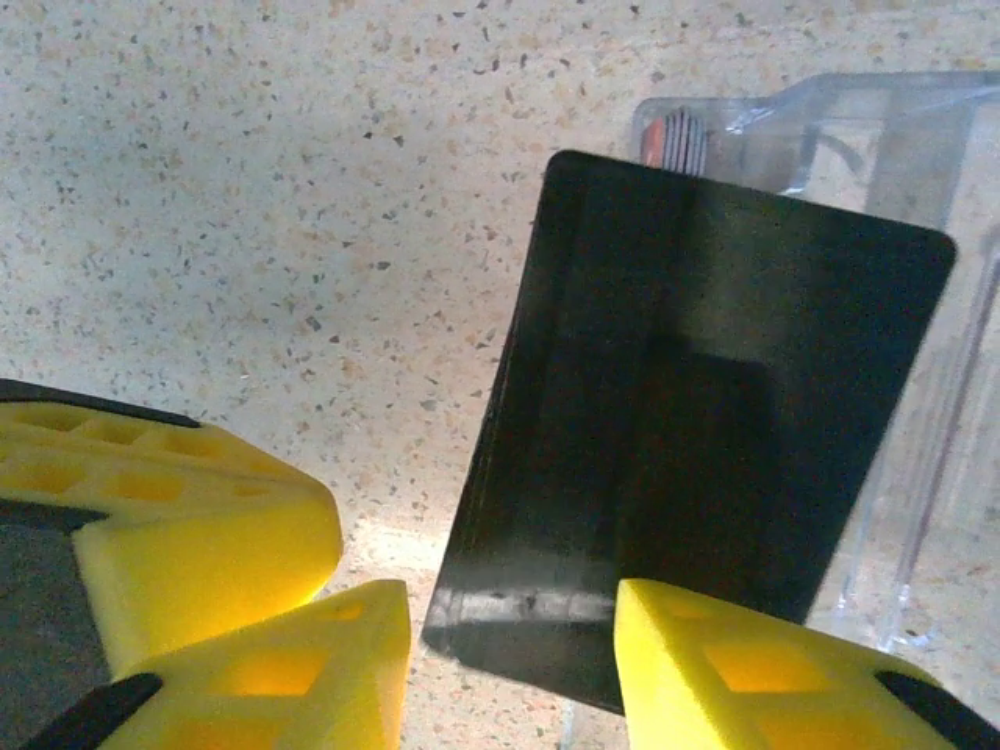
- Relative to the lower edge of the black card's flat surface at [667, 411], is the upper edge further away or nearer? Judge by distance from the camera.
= nearer
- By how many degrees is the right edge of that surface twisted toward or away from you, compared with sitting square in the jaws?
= toward me by 9°
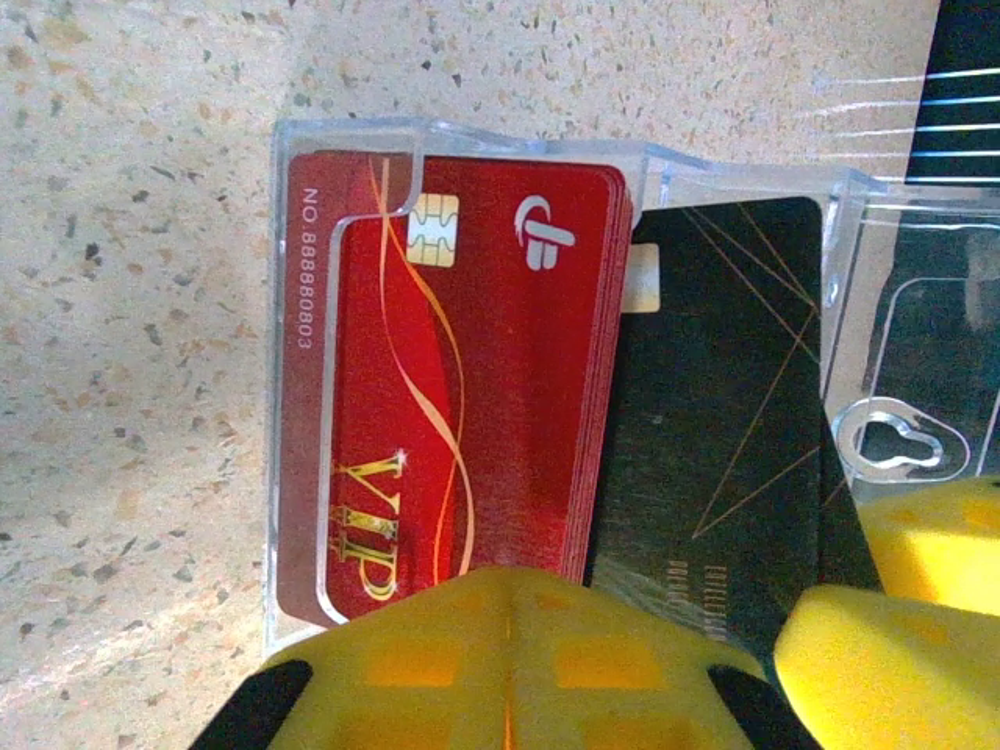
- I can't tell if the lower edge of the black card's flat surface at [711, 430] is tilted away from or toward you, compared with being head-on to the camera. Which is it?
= away from me
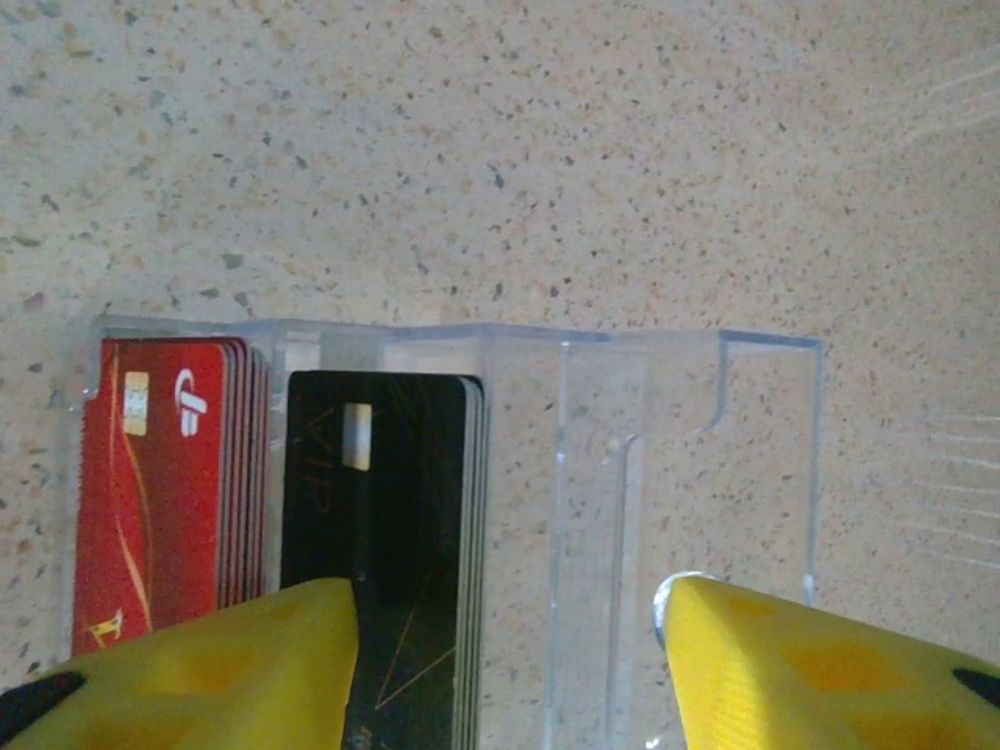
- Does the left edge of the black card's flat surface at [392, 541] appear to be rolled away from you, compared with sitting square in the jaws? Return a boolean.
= true
